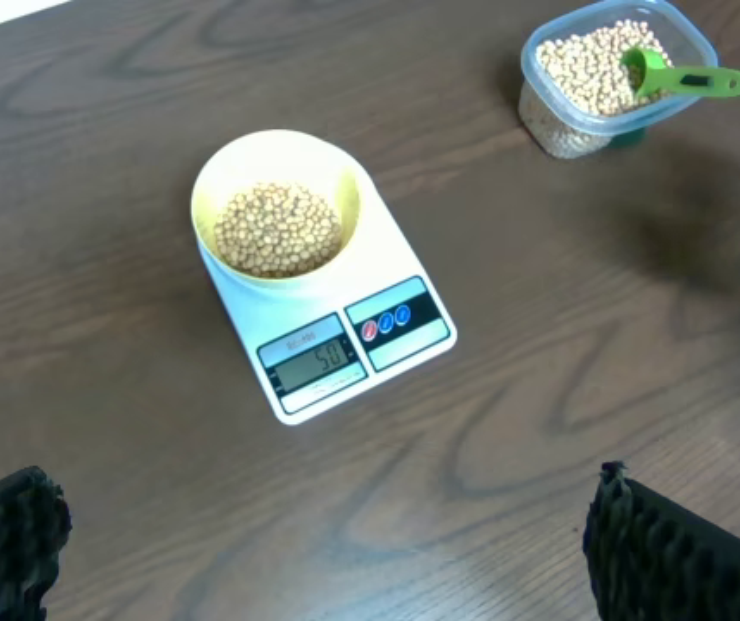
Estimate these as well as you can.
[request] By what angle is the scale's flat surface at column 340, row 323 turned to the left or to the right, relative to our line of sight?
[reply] to the right by 7°
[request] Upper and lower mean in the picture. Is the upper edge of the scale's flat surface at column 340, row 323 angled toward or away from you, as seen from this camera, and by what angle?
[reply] away from me by 14°
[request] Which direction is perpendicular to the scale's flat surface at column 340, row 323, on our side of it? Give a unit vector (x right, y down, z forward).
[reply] [0.17, -0.26, -0.95]
